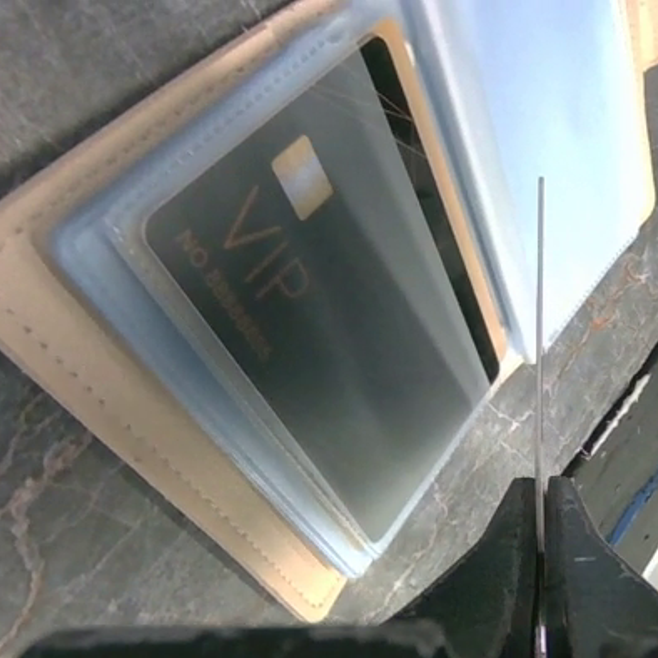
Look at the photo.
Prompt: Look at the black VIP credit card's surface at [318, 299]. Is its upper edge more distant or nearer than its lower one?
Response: Nearer.

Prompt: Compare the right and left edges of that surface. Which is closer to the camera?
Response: Left.

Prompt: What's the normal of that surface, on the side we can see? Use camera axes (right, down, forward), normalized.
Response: (0.69, 0.21, -0.70)

